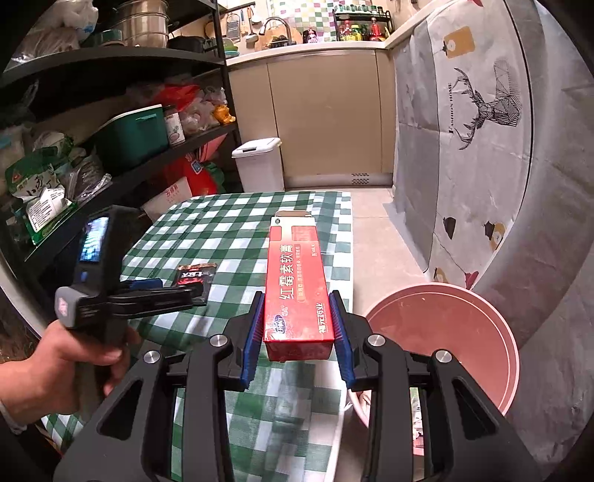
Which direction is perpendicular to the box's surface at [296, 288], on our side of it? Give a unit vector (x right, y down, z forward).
x=0.00, y=-0.78, z=-0.62
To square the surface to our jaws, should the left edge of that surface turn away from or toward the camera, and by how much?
0°
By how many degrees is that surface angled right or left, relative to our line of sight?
1° left
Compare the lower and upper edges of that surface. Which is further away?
upper
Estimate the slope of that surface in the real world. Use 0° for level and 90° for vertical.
8°
